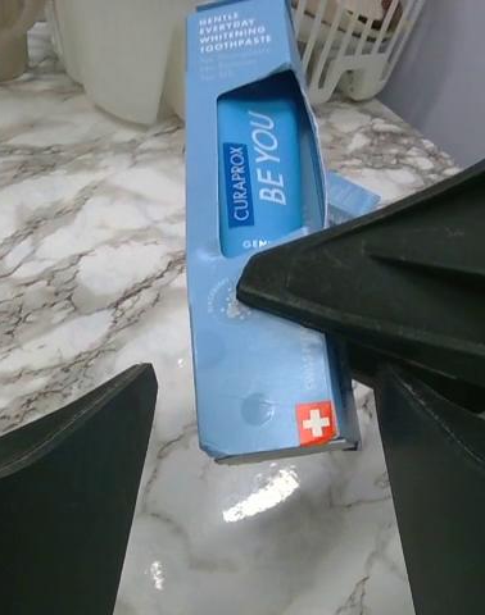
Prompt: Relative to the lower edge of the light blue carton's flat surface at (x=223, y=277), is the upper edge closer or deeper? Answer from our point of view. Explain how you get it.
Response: Normal (right, down, forward): (-0.22, -0.33, -0.92)
Result: deeper

